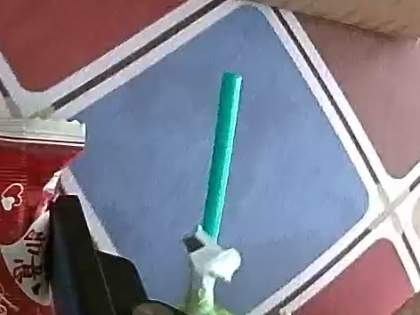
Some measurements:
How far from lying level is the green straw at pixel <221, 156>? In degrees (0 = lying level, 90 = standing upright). 29°
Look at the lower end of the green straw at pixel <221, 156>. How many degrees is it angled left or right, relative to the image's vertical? left by 9°
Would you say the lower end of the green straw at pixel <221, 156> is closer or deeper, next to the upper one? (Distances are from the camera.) deeper
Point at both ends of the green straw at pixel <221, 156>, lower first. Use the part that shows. <207, 239> and <232, 72>
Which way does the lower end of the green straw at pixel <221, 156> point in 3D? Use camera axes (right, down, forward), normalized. x=-0.12, y=0.91, z=0.40
